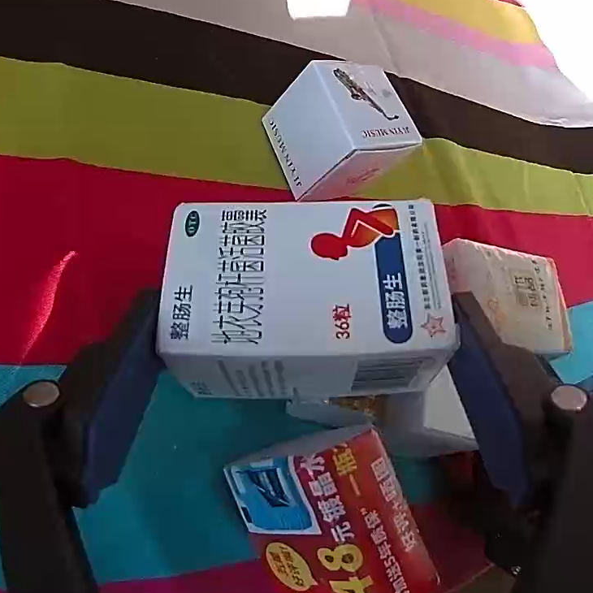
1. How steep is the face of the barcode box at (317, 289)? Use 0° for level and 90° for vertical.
30 degrees
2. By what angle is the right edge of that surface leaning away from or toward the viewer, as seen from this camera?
3 degrees away
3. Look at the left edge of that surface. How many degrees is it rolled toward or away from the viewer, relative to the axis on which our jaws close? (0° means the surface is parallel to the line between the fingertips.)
1 degree toward
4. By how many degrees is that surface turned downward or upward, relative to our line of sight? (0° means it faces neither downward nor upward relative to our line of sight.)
20 degrees up
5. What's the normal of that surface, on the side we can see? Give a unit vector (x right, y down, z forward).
[0.02, -0.33, -0.94]
